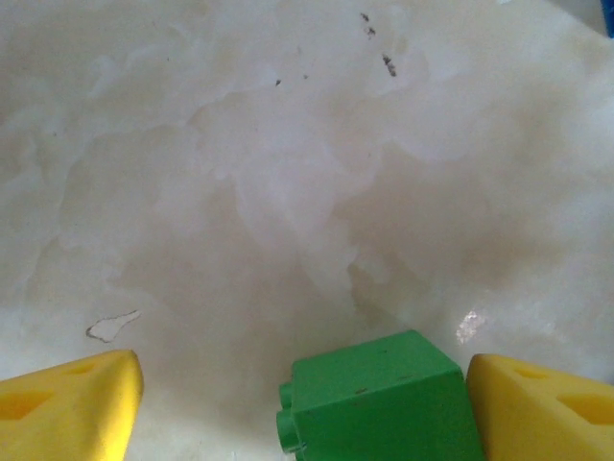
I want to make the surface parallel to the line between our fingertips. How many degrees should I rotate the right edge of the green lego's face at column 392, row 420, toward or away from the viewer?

Turn it toward the viewer by 3°

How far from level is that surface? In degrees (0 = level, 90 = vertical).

3°

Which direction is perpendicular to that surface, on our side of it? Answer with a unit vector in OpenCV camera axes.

x=0.05, y=-0.04, z=-1.00

